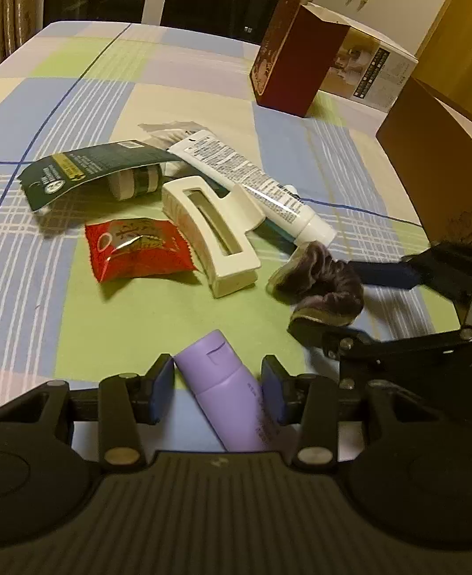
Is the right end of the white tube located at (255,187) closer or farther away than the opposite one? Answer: closer
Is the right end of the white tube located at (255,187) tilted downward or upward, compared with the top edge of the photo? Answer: downward
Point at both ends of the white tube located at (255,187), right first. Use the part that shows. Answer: (328,246) and (180,132)
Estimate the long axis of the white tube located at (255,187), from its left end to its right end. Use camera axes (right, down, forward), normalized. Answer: [0.74, 0.66, -0.14]
